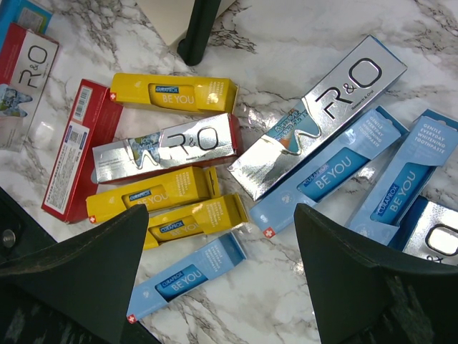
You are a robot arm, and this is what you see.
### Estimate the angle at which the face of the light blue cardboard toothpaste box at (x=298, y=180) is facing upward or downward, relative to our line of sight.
0 deg

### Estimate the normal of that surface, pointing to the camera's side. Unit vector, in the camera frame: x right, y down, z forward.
[-0.31, -0.02, -0.95]

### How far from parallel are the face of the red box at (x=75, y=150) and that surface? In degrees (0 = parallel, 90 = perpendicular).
0 deg

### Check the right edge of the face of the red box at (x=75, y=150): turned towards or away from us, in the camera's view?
Towards

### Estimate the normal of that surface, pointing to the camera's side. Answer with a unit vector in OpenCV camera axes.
[-0.31, -0.02, -0.95]

